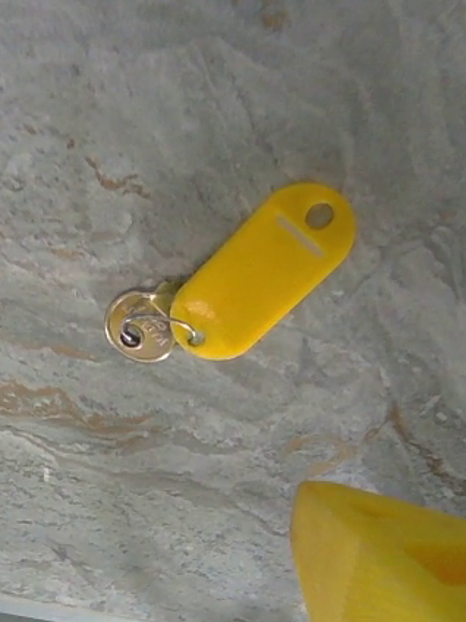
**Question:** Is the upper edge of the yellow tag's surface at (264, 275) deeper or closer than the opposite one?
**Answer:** closer

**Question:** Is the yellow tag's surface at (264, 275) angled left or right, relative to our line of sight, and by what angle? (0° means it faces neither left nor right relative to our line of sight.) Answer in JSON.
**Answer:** {"direction": "right", "degrees": 7}

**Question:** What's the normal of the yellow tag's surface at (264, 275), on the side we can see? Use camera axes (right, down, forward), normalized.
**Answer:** x=0.07, y=0.35, z=-0.94

